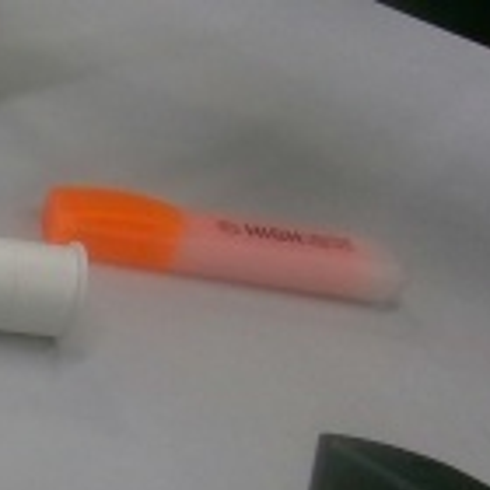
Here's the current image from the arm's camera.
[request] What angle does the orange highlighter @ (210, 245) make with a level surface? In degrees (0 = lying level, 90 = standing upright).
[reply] 1 deg
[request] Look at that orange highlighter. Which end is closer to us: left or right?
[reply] the left end
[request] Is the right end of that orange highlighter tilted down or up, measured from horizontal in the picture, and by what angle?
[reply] down by 9 deg
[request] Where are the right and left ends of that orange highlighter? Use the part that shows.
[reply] (403, 277) and (43, 217)
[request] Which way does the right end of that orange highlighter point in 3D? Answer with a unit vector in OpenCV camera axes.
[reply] [0.87, 0.20, 0.46]
